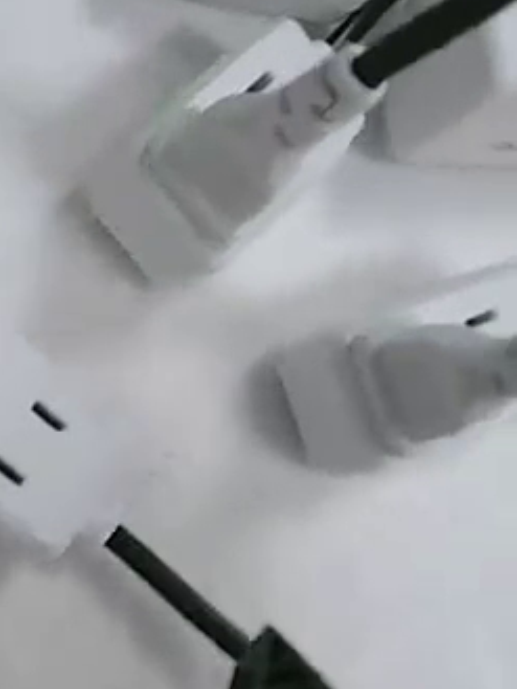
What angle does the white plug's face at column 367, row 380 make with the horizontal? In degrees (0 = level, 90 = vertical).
5 degrees
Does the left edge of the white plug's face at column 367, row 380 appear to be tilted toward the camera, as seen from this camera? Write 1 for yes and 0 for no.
1
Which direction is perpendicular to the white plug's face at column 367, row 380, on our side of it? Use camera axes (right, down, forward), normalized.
(0.47, 0.01, -0.88)
